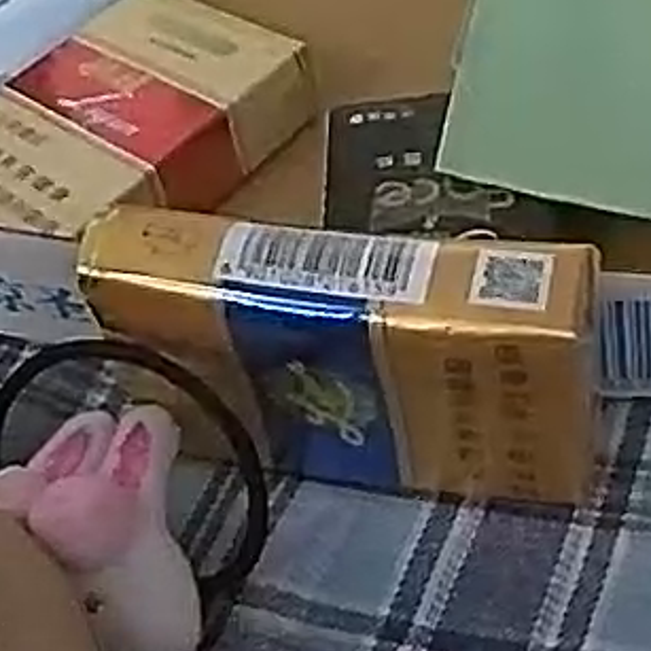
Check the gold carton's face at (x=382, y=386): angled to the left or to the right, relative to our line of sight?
To the left.

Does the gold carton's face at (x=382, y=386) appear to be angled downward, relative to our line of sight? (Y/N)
Y

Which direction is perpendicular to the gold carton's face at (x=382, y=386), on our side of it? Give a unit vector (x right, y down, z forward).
(-0.26, 0.77, -0.58)

